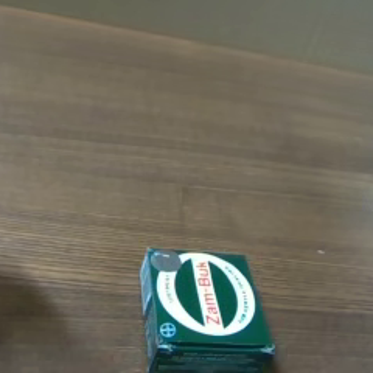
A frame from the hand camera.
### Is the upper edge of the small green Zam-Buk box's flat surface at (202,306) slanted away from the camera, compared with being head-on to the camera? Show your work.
Normal (right, down, forward): [0.23, -0.77, -0.59]
Result: yes

